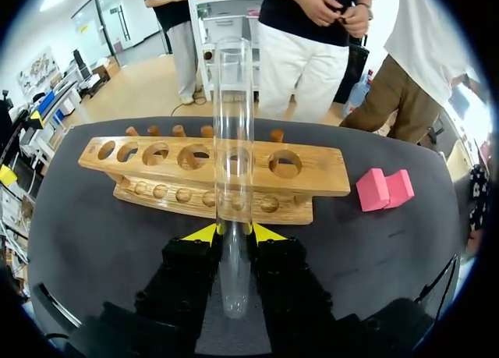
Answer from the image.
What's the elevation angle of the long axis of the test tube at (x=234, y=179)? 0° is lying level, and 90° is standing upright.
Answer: 34°
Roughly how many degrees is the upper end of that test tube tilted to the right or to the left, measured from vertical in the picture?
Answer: 0°
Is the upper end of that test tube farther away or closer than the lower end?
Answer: closer
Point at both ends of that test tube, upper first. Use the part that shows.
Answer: (x=235, y=38) and (x=236, y=318)
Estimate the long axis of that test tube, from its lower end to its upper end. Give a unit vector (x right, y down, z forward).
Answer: [0.00, -0.99, -0.11]
